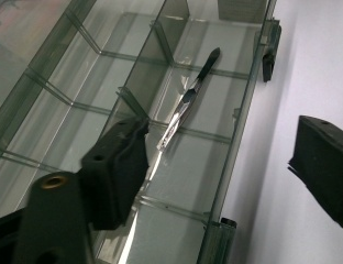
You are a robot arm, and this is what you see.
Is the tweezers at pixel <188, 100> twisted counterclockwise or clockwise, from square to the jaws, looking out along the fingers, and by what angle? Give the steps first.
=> Ends: upper <218, 47>; lower <159, 150>
Axis, lower to upper (right, down, forward): (0.48, -0.86, 0.18)
Fingers: (0.13, -0.30, 0.94)
Result: Clockwise by 31°
